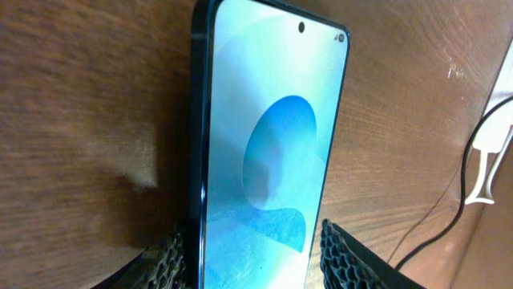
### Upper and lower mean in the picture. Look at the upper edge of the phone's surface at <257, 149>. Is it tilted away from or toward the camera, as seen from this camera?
Toward the camera

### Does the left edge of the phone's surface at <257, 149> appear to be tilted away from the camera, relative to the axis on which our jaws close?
Nope

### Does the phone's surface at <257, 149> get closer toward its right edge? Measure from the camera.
Nope

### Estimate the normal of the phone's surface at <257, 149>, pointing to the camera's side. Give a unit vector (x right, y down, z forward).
[0.64, 0.27, -0.72]

